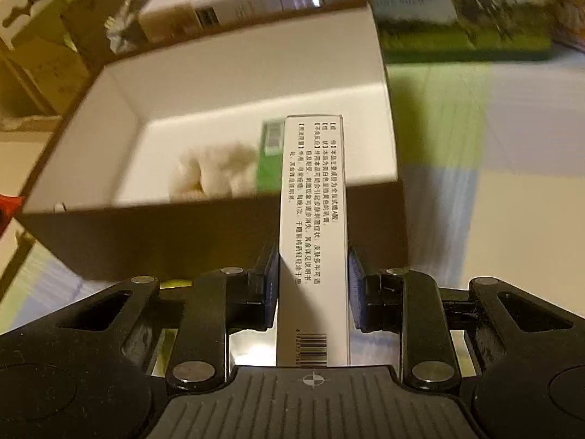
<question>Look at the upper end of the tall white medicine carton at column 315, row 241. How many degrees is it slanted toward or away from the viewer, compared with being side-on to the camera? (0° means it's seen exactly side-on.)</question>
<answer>away from the viewer by 23°</answer>
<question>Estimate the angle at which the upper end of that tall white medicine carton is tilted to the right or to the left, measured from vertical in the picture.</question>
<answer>0°</answer>
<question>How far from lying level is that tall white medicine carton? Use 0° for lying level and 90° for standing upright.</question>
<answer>10°</answer>
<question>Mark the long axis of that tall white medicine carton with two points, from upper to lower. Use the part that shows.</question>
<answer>column 316, row 114 and column 314, row 367</answer>
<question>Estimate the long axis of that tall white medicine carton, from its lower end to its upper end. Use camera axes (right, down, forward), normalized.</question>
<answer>x=0.03, y=-0.91, z=0.40</answer>
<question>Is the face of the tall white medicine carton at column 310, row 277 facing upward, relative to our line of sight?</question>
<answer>yep</answer>
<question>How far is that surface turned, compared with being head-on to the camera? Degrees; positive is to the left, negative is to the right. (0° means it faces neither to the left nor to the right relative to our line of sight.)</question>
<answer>4</answer>
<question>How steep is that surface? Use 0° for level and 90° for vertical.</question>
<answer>14°</answer>
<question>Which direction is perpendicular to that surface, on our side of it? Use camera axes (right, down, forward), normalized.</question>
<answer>x=-0.11, y=-0.40, z=-0.91</answer>
